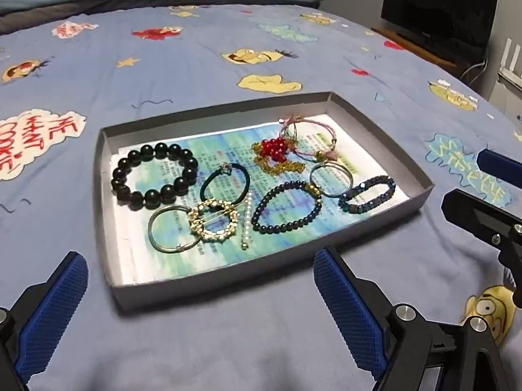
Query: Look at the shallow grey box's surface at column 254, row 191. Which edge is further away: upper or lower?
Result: Upper.
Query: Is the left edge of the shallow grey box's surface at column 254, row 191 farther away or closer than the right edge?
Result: Closer.
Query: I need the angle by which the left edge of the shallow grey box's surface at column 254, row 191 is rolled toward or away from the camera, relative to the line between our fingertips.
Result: 2 degrees away.
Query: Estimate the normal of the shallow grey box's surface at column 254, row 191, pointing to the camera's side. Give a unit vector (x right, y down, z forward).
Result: (0.12, -0.69, -0.71)
